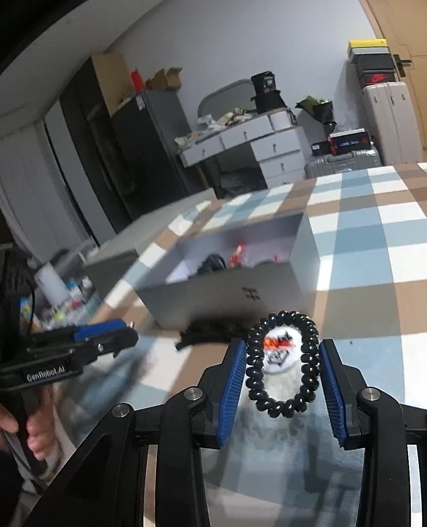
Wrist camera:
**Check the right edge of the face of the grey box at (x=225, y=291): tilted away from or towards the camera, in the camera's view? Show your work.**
Normal (right, down, forward): x=-0.41, y=0.55, z=-0.73
Result: towards

